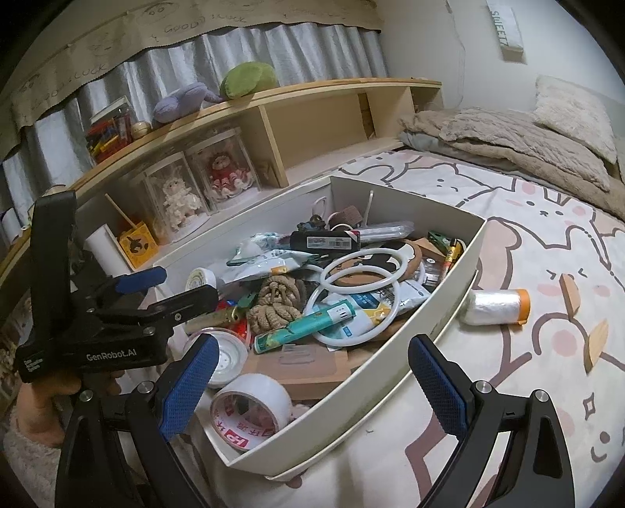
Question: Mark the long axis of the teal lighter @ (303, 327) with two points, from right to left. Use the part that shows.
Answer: (353, 305) and (253, 347)

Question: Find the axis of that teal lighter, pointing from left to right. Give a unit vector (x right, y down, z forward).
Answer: [0.92, -0.37, 0.13]

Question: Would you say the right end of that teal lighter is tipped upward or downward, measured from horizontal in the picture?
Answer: Up.

